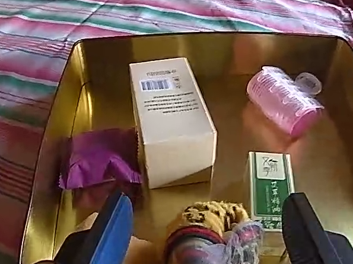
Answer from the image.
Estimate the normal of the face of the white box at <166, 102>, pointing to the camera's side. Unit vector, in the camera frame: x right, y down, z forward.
x=0.00, y=-0.69, z=-0.72
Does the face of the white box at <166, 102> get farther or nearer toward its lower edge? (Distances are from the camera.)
Nearer
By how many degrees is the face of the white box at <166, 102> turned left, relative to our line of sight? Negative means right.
1
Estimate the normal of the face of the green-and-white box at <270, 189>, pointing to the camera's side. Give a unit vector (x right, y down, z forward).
x=0.00, y=-0.74, z=-0.68
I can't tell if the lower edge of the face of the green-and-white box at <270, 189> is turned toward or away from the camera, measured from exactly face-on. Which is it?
Toward
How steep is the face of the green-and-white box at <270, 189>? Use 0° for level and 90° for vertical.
5 deg
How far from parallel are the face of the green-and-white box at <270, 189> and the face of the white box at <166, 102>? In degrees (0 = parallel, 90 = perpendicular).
4 deg
